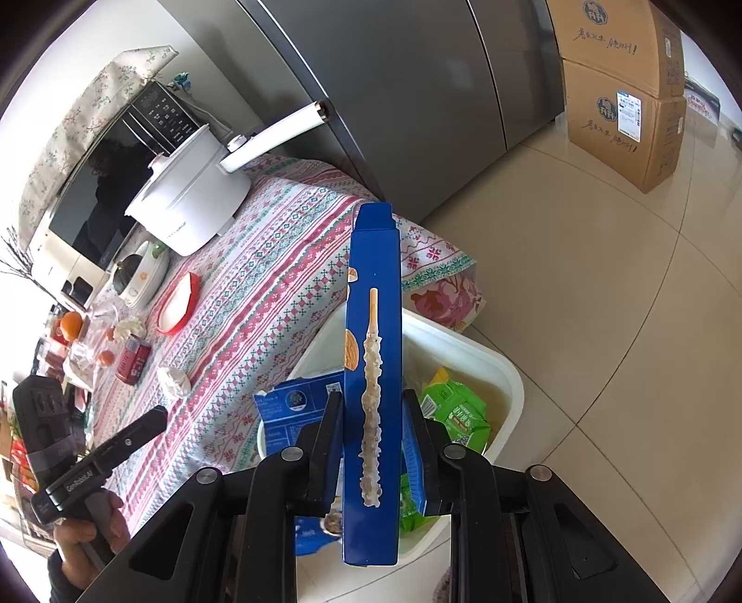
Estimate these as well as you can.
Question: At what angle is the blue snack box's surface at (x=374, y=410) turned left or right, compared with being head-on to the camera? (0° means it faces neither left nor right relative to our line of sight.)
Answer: 2° left.

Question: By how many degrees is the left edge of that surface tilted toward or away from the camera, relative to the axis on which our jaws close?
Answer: 3° away.

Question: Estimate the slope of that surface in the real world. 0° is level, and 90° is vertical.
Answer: 22°.

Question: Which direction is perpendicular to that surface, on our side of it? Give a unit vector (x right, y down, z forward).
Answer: x=-0.05, y=-0.35, z=-0.94

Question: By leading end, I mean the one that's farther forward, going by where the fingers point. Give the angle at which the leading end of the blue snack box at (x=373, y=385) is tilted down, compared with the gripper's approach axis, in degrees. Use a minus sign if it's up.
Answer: -60

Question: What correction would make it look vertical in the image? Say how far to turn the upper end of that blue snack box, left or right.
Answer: Turn it 1° left.

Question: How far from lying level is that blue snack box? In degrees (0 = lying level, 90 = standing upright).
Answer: 9°.

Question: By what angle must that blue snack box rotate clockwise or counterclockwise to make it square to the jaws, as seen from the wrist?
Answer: Turn it 1° counterclockwise.

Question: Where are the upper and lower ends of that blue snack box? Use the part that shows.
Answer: (x=376, y=202) and (x=369, y=565)

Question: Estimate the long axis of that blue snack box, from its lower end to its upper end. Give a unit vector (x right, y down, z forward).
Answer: x=0.02, y=-0.94, z=0.35

